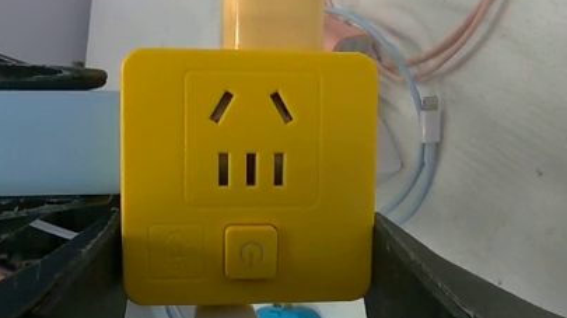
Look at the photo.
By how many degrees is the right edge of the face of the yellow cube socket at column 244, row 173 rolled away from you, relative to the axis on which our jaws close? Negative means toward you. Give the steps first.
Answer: Normal (right, down, forward): (0.14, 0.05, -0.99)
Line between the fingertips: (1.00, 0.00, 0.05)
Result: 5
